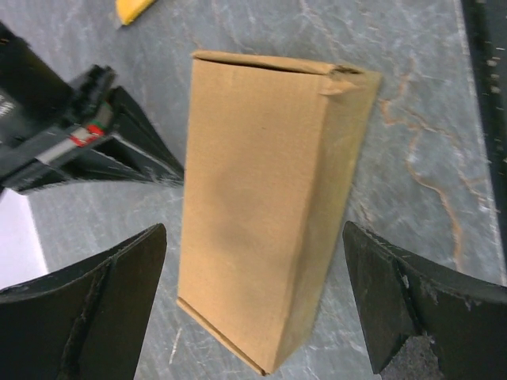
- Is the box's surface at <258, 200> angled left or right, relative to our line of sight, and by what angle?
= Left by 40 degrees.
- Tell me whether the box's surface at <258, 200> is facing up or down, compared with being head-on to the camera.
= Down.
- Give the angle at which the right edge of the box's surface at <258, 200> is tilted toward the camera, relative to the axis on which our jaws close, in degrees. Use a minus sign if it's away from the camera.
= 39
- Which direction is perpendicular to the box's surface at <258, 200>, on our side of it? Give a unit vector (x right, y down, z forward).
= [-0.64, 0.19, -0.74]
